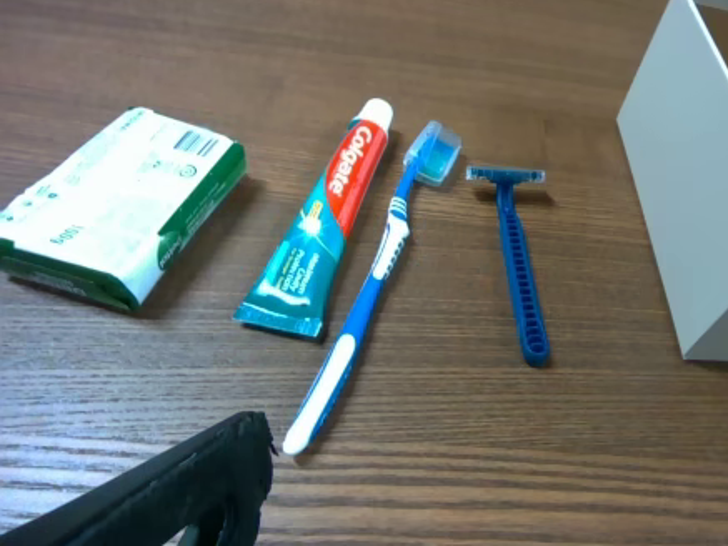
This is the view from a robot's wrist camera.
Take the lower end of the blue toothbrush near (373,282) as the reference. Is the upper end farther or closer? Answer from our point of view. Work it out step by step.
Ends: upper (442,124); lower (298,457)
Axis, lower to upper (right, down, forward): (0.33, -0.76, 0.55)
Result: Farther

